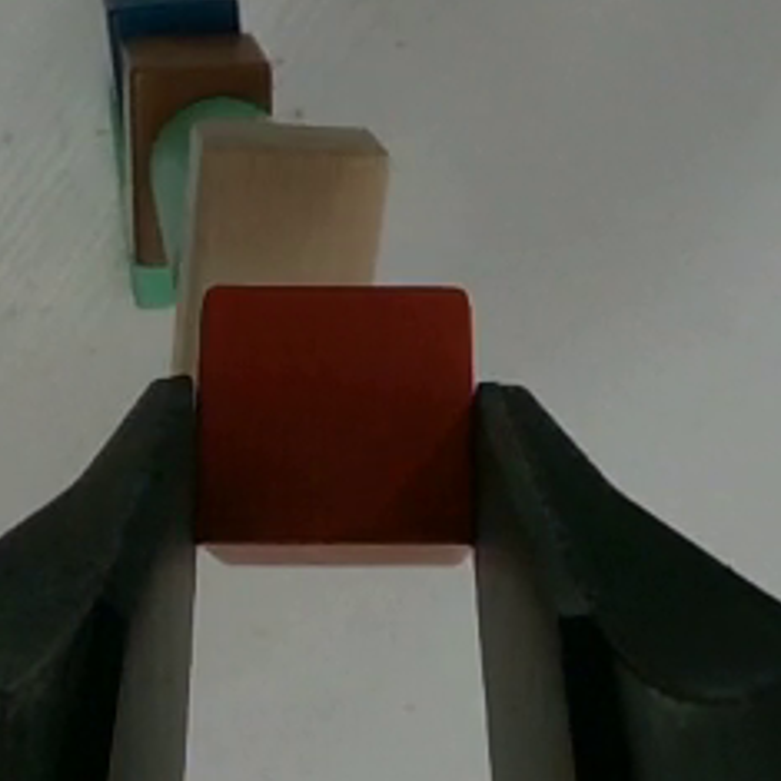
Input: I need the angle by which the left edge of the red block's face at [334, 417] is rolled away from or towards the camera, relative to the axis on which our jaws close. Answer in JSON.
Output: {"direction": "towards", "degrees": 3}
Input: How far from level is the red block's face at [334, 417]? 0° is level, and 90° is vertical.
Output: 39 deg.
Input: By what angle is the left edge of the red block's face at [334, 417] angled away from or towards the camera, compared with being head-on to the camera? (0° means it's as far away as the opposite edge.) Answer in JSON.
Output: {"direction": "towards", "degrees": 1}
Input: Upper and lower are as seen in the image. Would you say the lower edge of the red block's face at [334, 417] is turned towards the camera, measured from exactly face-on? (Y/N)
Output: Y
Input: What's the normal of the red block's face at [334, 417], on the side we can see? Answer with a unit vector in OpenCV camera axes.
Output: x=0.07, y=-0.17, z=-0.98
